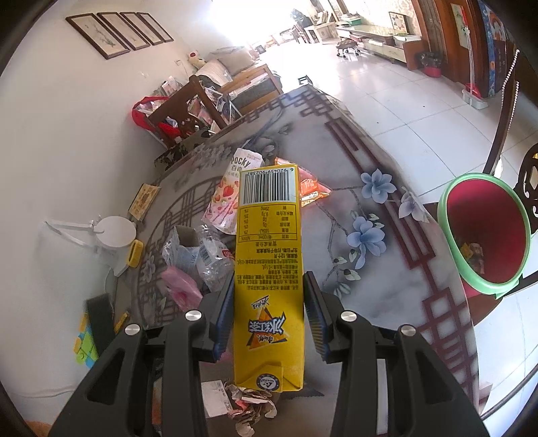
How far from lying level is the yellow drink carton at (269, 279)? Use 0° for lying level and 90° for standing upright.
12°
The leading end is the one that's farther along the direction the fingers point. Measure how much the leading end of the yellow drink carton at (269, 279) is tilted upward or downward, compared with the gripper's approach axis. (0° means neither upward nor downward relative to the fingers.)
Upward by 58°
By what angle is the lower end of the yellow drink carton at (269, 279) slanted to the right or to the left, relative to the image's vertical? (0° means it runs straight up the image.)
To the left by 1°
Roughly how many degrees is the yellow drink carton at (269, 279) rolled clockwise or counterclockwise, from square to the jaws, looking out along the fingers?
Clockwise by 1°
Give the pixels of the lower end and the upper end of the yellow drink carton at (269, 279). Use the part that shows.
(267, 392) and (270, 163)
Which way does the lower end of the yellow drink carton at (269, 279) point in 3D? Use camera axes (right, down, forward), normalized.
[-0.01, 0.95, -0.33]
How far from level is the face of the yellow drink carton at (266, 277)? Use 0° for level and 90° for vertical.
26°
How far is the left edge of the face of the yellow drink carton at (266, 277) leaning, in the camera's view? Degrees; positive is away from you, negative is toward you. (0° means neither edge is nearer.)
7
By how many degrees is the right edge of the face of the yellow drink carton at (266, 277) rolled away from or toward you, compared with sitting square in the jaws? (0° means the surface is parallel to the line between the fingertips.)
Toward me by 7°
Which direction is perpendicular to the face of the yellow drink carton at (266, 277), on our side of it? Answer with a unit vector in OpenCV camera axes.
[-0.11, -0.33, -0.94]
